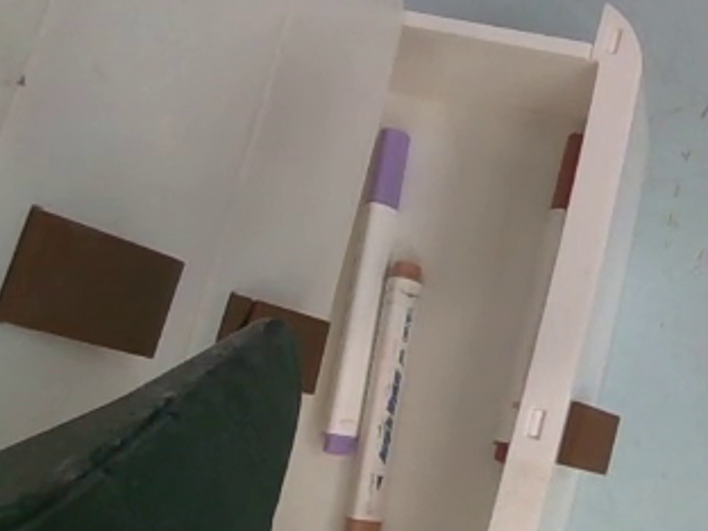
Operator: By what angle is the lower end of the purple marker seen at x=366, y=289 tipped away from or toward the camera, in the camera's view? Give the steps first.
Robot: Ends: lower x=335, y=453; upper x=396, y=129
Axis, upper to lower (right, down, forward): [-0.18, 0.97, -0.19]
Result: 10 degrees toward the camera
